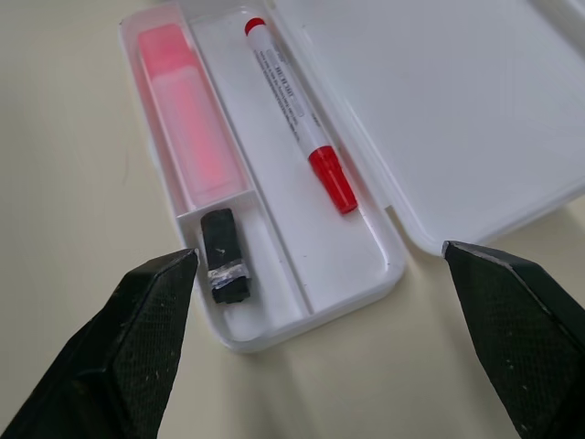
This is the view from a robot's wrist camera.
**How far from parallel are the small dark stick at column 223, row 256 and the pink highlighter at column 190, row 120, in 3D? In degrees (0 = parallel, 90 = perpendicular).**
12°

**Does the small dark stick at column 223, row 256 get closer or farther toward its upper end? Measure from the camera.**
farther

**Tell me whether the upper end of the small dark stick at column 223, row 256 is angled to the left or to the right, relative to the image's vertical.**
to the left

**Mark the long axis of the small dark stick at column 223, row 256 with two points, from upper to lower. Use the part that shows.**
column 216, row 210 and column 231, row 303

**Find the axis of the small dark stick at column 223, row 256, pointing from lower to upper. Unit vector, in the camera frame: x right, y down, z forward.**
(-0.23, -0.89, 0.40)

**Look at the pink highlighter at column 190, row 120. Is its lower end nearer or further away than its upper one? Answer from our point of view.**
nearer

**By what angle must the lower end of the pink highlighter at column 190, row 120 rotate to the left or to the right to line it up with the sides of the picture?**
turn it 19° to the left

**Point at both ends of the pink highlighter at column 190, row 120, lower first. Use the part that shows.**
column 217, row 201 and column 159, row 27

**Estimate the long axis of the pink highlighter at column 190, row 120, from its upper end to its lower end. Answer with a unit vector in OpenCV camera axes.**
(0.35, 0.91, -0.24)

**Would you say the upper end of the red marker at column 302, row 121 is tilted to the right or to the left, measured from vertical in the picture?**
to the left

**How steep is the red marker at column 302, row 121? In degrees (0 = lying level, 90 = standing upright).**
0°

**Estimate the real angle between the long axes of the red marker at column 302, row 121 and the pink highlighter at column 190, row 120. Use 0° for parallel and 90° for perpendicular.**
6°

